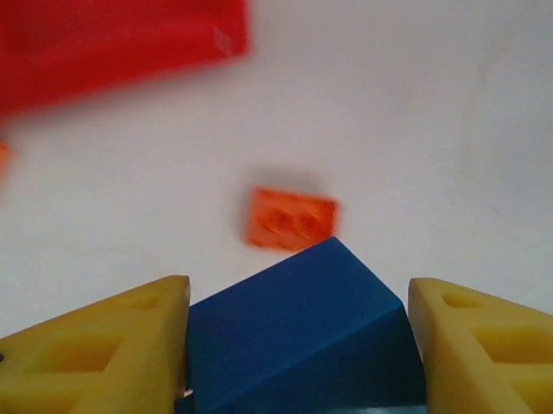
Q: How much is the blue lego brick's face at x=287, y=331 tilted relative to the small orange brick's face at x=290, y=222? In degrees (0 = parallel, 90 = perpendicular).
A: 68°.
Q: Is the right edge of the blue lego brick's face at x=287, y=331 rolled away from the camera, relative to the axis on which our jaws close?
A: Nope.
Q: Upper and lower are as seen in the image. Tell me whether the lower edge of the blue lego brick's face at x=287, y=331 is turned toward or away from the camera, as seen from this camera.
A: Toward the camera.
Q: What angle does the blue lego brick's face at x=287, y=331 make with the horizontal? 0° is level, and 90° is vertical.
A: 69°.
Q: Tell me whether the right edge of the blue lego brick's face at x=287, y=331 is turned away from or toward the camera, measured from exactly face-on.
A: Toward the camera.
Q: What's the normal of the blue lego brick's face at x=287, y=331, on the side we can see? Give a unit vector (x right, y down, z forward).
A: x=-0.31, y=-0.84, z=-0.44
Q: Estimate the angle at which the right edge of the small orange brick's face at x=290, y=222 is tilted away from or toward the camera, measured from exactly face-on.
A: 15° away from the camera.
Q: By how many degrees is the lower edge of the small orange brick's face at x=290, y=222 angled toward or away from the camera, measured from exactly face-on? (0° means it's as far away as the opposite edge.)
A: 0°.
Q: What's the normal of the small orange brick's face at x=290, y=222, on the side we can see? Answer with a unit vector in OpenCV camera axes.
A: x=0.23, y=-0.02, z=-0.97
